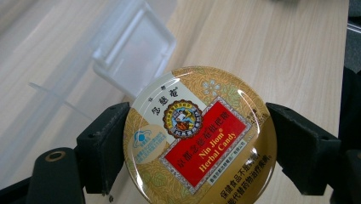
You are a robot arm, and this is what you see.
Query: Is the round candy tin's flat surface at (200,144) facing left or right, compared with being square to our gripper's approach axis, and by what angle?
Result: right by 1 degree
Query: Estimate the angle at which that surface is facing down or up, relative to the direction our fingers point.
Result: up by 30 degrees
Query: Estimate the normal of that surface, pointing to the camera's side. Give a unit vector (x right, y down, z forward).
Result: (0.02, -0.21, -0.98)
